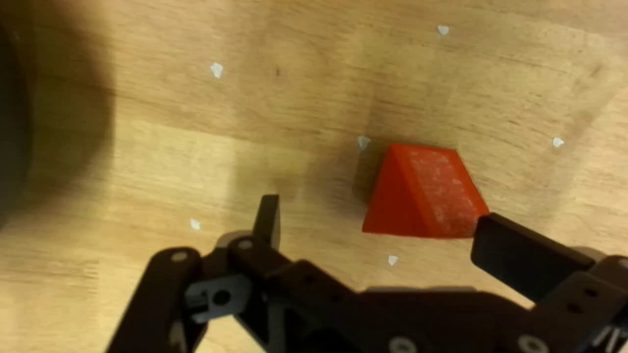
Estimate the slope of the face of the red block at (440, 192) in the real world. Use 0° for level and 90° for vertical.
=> 59°.
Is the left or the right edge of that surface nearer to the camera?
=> The left edge.
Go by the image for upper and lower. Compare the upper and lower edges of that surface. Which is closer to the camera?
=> The lower edge.
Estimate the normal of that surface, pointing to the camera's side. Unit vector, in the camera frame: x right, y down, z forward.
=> [0.26, -0.57, -0.78]
